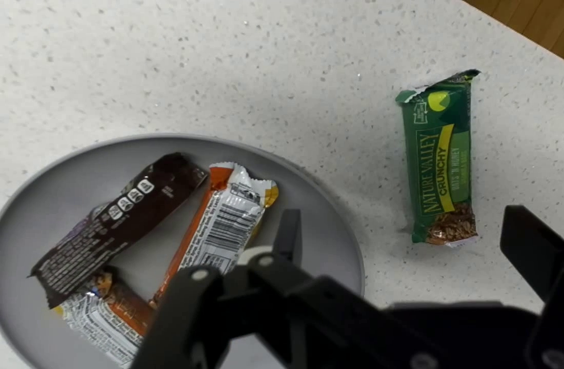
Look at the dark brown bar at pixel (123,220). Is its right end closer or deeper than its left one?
Closer.
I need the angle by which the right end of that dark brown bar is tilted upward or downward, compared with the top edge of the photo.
39° up.
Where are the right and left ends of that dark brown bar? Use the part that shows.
(196,161) and (33,294)
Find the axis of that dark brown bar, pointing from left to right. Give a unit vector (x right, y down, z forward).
[0.77, -0.61, -0.20]
